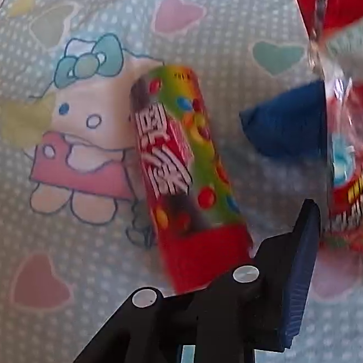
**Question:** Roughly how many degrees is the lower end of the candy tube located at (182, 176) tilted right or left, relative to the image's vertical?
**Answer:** 14 deg right

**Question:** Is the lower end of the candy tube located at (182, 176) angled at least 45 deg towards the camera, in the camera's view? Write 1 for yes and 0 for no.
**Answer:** 0

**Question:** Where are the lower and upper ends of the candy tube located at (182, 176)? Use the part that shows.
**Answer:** (215, 285) and (162, 65)

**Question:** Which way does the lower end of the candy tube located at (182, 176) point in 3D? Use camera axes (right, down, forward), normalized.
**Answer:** (0.21, 0.89, -0.41)

